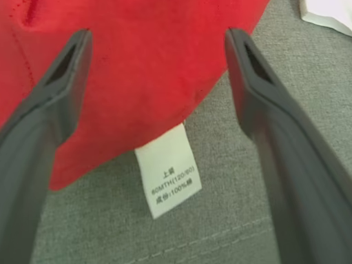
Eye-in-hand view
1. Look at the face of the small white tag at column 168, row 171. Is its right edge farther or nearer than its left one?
farther
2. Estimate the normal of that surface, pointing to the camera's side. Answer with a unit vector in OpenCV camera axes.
(0.57, 0.00, -0.82)
